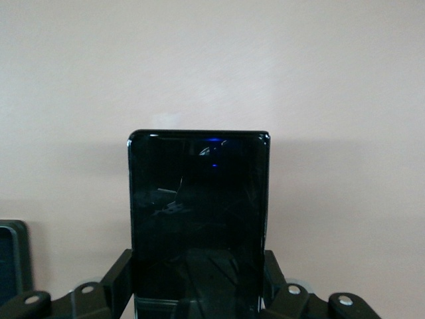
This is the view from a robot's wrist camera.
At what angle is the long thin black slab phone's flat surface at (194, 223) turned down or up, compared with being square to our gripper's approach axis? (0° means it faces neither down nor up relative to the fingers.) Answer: 3° down.
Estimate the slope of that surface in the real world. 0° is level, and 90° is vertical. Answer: 2°.
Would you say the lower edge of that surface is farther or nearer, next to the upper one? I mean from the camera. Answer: Farther.
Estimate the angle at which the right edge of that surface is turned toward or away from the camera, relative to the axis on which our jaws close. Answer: 1° toward.
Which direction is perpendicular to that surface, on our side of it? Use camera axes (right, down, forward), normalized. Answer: x=-0.02, y=0.12, z=-0.99
